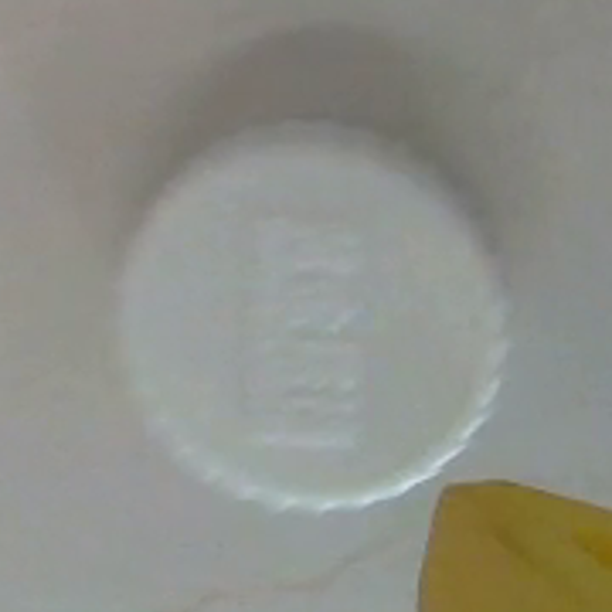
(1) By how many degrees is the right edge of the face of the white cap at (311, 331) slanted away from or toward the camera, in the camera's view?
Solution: 5° toward the camera
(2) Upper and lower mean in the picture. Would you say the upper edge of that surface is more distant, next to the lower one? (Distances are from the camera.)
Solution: no
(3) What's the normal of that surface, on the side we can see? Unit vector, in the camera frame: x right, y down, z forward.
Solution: x=-0.08, y=0.23, z=-0.97
